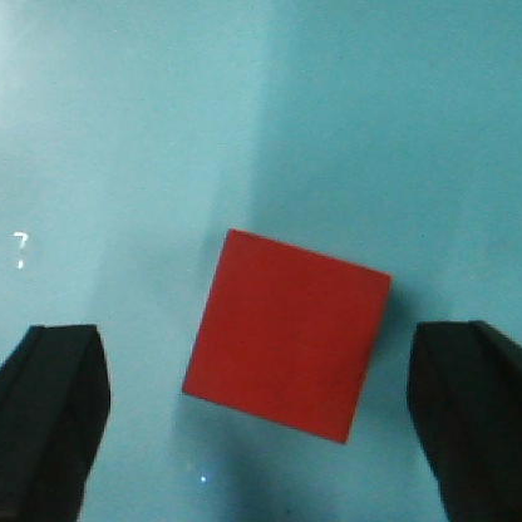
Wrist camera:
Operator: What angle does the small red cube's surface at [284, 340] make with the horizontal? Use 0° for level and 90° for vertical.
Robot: 3 deg
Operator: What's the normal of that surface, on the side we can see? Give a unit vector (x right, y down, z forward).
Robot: [-0.06, 0.02, -1.00]
